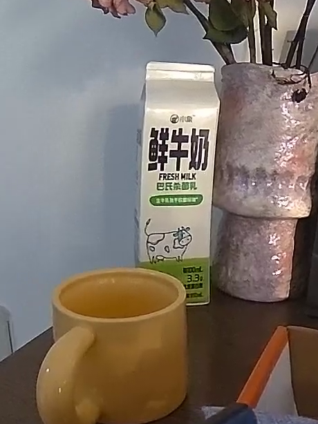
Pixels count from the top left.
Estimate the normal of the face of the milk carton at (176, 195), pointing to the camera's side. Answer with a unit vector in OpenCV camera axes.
[0.14, 0.20, -0.97]
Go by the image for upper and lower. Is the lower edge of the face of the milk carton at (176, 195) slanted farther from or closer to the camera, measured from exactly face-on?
farther from the camera
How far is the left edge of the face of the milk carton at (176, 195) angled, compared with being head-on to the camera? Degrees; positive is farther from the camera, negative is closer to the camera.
-10
